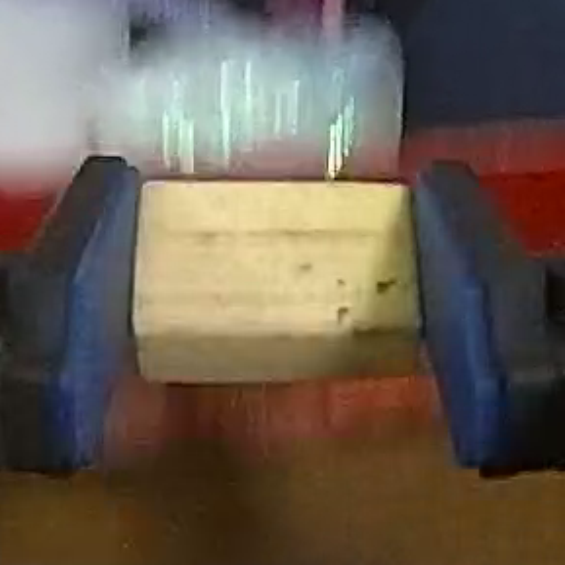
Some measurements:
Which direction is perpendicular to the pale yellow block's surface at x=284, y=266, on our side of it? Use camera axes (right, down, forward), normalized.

[0.07, -0.38, -0.92]

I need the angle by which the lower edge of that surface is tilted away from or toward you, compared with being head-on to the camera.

Toward by 23°

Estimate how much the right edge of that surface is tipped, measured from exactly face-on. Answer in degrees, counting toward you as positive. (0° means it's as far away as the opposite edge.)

-4

